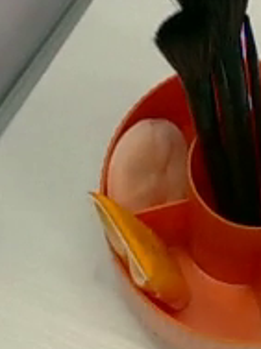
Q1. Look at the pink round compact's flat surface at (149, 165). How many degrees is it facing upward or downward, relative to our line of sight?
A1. 5° up

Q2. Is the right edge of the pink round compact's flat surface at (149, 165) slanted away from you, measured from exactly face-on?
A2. yep

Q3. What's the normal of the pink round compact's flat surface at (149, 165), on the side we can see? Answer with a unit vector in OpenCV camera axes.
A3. [0.31, -0.07, -0.95]

